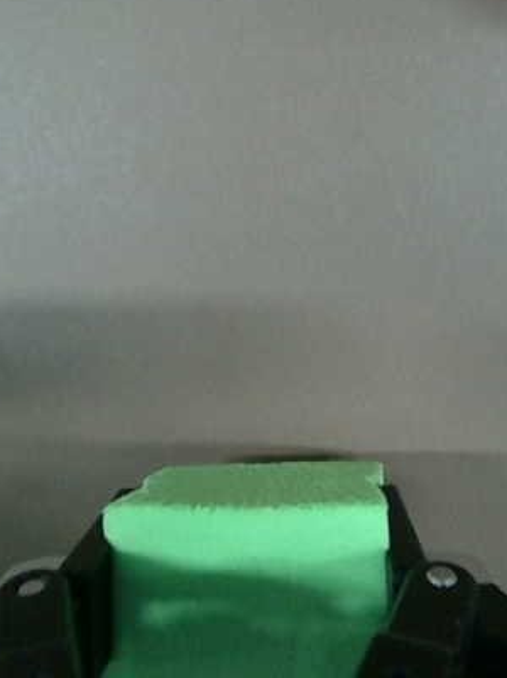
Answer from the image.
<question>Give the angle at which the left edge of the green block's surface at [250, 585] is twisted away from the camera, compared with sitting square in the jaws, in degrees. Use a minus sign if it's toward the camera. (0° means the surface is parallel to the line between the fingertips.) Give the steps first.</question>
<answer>Normal (right, down, forward): x=-0.15, y=-0.11, z=-0.98
Line between the fingertips: x=1.00, y=-0.01, z=-0.07
Result: 5</answer>
